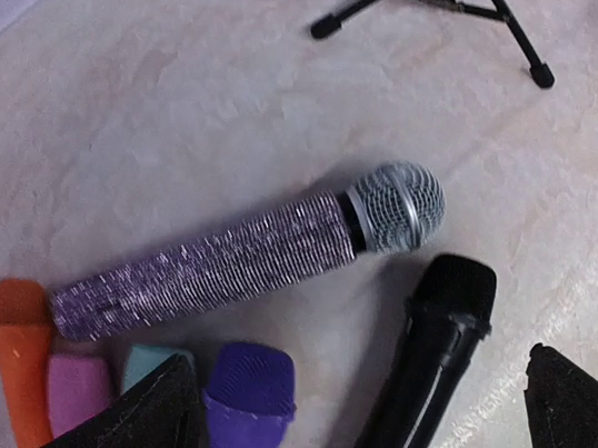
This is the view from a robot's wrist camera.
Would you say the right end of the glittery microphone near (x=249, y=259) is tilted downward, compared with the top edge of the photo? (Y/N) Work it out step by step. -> Ends: right (x=442, y=191); left (x=54, y=320)
Result: N
